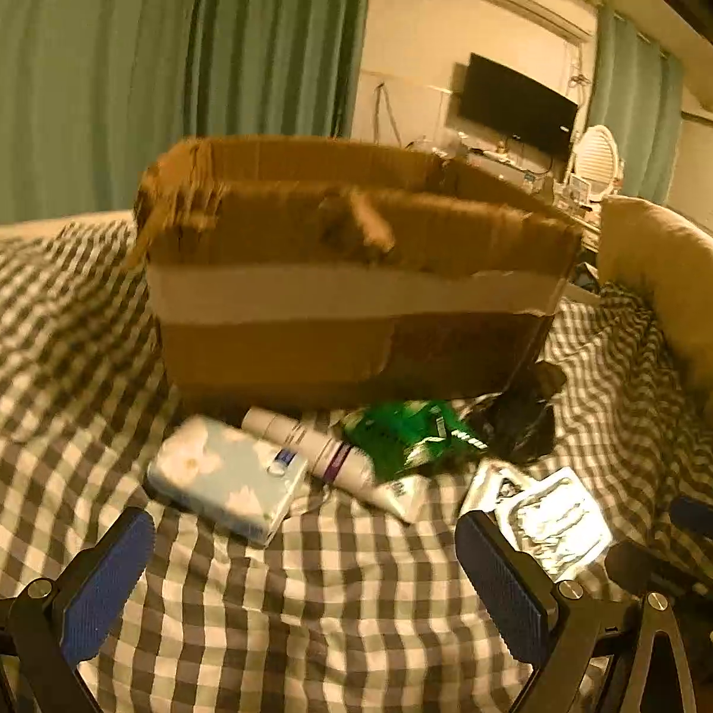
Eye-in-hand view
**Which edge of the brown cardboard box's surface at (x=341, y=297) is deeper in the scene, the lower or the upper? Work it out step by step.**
Normal (right, down, forward): [0.27, 0.68, -0.68]
Result: The lower edge.

